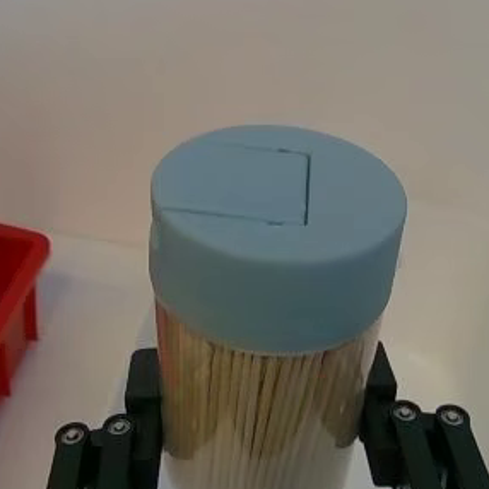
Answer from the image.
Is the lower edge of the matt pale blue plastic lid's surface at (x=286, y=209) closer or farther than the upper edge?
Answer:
Closer
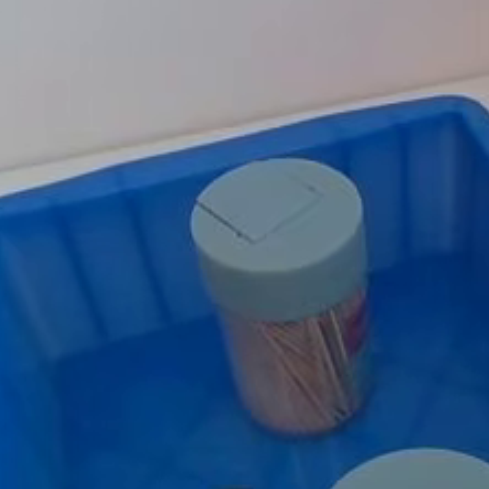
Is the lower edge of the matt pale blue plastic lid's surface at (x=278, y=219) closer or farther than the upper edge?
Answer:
Closer
